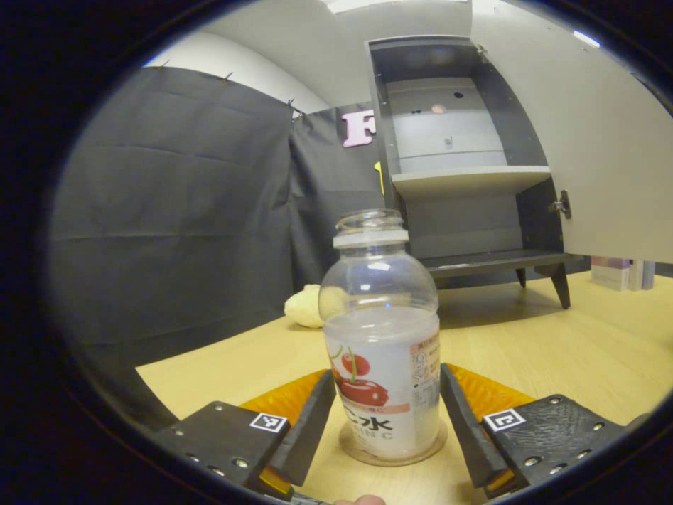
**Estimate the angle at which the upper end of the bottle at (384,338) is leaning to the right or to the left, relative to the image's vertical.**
9 deg left

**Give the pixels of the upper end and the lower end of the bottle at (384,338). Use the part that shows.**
(365,210) and (405,461)

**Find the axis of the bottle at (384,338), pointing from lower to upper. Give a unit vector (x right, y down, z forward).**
(-0.11, -0.99, 0.10)

